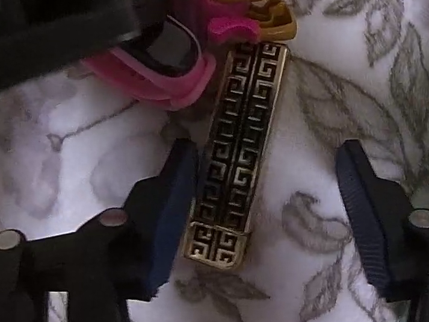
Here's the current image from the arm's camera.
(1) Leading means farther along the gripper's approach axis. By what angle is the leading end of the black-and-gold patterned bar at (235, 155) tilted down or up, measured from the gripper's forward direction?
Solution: 63 degrees up
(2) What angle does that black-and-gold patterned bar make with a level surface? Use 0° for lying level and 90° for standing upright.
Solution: 2 degrees
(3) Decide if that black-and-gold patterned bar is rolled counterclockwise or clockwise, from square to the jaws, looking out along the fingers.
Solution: Clockwise
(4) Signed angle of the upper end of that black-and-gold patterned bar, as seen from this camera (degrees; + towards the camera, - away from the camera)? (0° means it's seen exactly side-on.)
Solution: 5
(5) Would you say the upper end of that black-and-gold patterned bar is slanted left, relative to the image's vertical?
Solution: Nope
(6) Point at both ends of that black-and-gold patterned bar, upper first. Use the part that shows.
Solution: (260, 38) and (210, 271)
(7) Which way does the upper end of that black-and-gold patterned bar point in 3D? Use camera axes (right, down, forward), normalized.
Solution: [0.21, -0.97, -0.11]
